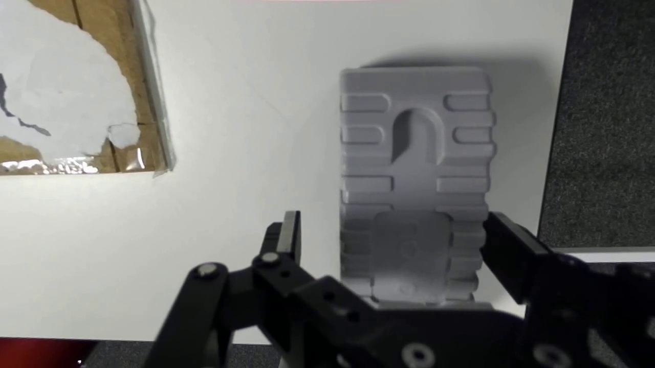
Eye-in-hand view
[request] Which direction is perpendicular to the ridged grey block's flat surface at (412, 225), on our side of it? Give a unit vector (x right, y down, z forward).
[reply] x=-0.07, y=0.33, z=-0.94
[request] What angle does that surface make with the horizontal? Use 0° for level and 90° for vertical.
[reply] 2 deg
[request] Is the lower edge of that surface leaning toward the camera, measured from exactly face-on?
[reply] No
